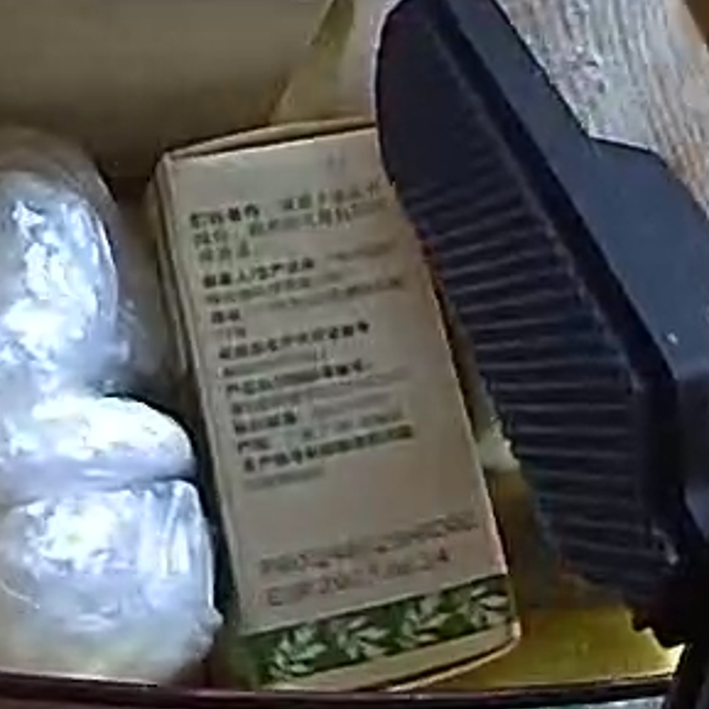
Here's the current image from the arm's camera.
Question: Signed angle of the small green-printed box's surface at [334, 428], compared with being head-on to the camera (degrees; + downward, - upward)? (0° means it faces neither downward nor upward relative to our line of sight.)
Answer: -12

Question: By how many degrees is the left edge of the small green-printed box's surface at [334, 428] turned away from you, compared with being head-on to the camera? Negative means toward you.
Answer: -12

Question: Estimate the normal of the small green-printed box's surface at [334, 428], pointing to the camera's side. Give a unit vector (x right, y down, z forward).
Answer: x=0.22, y=-0.25, z=-0.95

